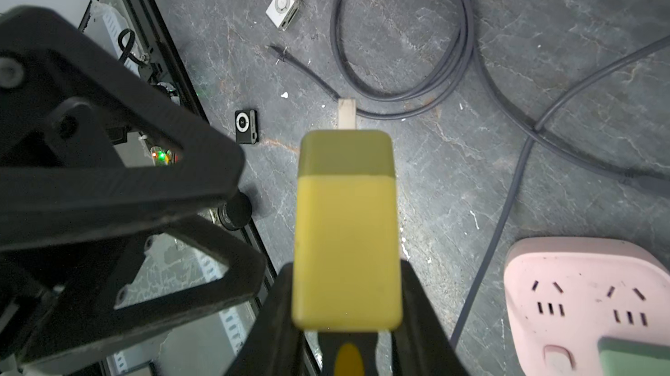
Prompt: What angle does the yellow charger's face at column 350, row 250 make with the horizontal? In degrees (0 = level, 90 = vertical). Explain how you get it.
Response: Normal (right, down, forward): x=-0.02, y=-0.13, z=-0.99
Up: x=-0.53, y=0.24, z=-0.81
Result: 38°

